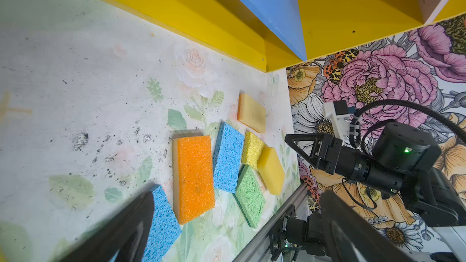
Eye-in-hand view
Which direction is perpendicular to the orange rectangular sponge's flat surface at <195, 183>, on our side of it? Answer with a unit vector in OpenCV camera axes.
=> (0.80, -0.07, -0.60)
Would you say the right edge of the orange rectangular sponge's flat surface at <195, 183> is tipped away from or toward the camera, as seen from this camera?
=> Away
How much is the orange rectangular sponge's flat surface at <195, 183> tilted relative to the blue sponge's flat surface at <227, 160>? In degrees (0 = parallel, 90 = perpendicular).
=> 0 degrees
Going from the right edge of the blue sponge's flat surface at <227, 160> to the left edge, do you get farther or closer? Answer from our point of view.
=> Closer
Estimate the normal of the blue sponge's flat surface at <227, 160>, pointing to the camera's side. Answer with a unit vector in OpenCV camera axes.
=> (0.80, -0.07, -0.60)
